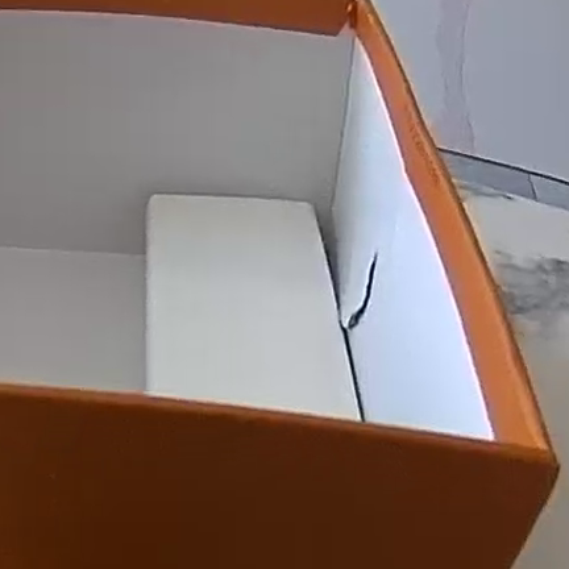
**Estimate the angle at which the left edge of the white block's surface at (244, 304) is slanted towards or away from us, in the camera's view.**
6 deg towards

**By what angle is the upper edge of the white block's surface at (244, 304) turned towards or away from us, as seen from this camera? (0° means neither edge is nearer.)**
52 deg away

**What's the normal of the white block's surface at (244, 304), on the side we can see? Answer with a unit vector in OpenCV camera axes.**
x=0.09, y=-0.80, z=-0.59

